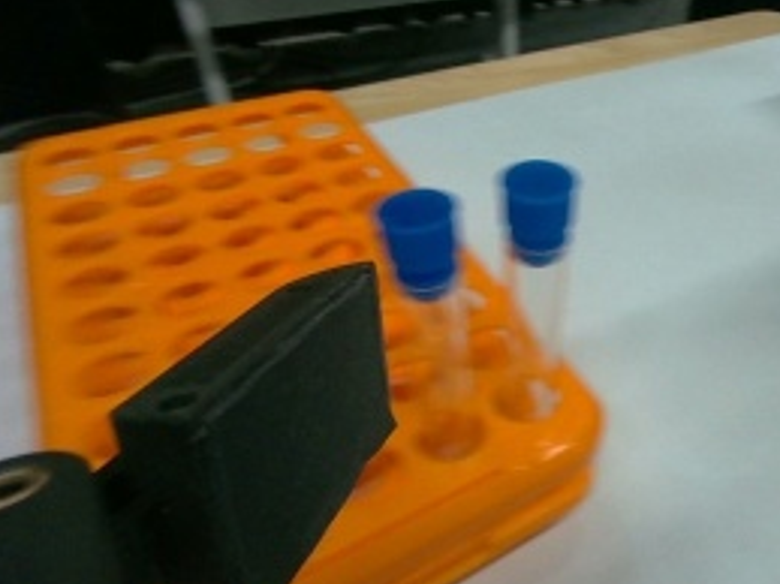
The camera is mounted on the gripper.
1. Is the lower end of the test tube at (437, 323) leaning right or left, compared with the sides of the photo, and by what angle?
Right by 9 deg.
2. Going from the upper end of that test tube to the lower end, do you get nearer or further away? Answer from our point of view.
Further away.
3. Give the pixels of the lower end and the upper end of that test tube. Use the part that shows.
(460, 458) and (415, 189)
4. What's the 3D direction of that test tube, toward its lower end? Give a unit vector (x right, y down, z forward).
[0.16, 0.70, 0.70]
